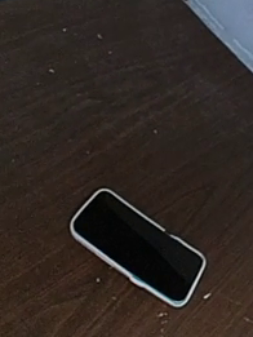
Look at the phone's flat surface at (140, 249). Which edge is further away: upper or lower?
upper
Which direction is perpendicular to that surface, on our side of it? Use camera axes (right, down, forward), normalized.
[0.19, -0.54, -0.82]
